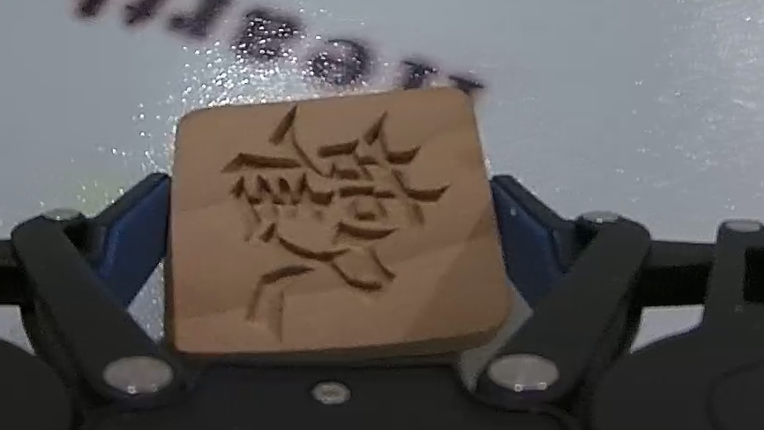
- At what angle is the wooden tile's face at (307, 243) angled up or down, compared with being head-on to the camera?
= 21 degrees up.
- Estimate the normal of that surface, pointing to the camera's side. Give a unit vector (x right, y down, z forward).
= x=0.03, y=-0.40, z=-0.92
